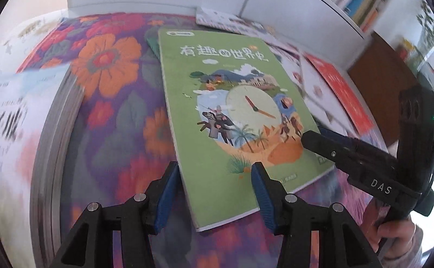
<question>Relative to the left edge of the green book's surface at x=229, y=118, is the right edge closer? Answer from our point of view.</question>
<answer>no</answer>
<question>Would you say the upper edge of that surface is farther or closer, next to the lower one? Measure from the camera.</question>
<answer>farther</answer>
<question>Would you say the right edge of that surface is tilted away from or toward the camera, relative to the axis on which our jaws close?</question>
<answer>away</answer>
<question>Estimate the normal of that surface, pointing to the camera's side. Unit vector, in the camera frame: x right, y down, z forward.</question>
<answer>x=0.28, y=-0.43, z=-0.86</answer>
